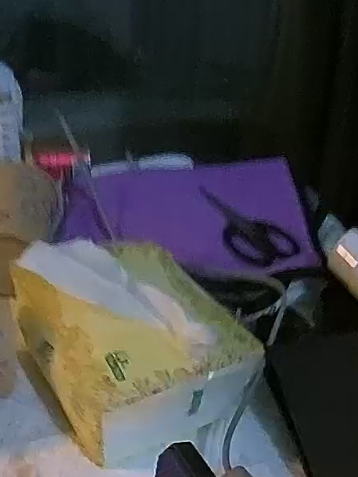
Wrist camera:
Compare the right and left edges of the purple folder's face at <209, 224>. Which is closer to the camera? Left.
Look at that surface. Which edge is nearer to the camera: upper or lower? Lower.
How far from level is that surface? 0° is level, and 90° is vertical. 7°.
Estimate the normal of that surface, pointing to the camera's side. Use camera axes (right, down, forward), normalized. [0.09, -0.81, -0.58]
